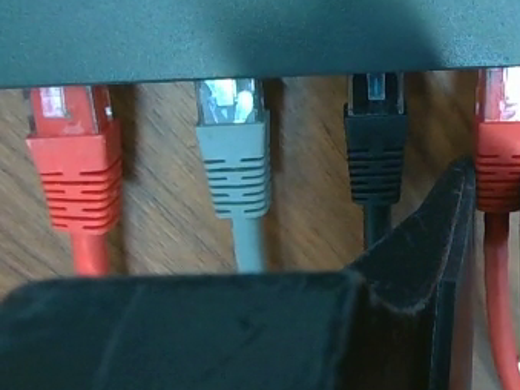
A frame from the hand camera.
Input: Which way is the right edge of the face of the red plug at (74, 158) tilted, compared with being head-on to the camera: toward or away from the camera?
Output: toward
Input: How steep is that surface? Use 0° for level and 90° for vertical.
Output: 1°
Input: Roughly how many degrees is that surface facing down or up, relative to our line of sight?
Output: down by 26°
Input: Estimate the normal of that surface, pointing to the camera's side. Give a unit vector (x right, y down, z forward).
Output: (-0.12, 0.47, -0.88)
